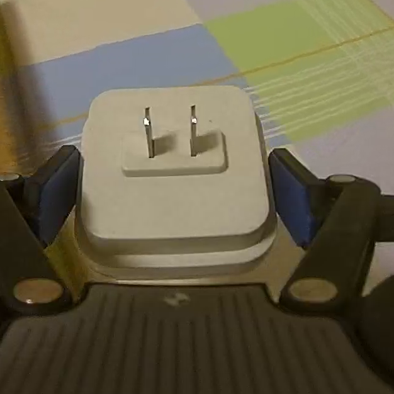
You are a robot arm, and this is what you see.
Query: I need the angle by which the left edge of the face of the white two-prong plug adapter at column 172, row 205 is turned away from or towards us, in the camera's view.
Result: away by 3°
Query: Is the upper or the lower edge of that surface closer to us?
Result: lower
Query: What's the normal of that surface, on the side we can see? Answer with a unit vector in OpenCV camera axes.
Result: (0.00, -0.45, -0.89)
